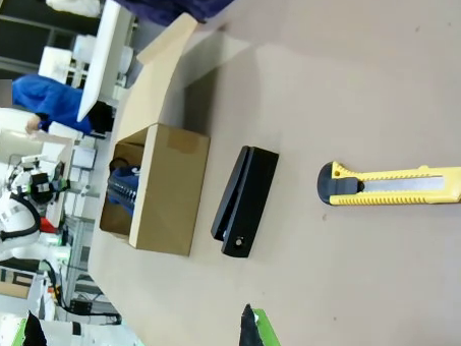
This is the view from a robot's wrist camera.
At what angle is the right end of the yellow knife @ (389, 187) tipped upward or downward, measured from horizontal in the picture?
0°
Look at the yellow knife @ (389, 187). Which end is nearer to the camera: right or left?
right
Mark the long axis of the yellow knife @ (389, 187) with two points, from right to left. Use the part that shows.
(460, 187) and (316, 188)
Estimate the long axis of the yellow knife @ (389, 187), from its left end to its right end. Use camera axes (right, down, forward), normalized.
(0.56, -0.05, -0.82)
